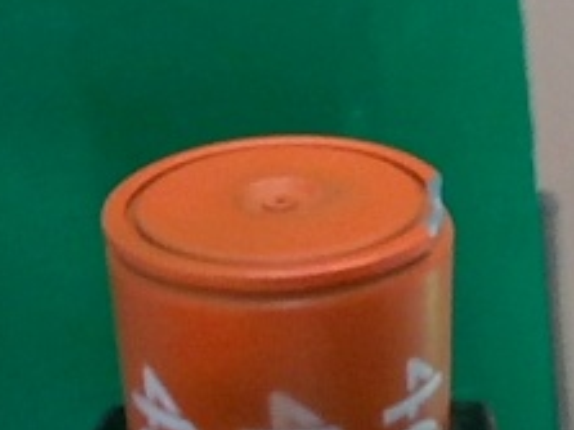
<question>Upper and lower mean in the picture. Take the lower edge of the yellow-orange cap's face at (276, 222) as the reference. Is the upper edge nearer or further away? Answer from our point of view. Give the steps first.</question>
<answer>Normal (right, down, forward): [-0.06, -0.90, -0.42]
Result: Further away.</answer>
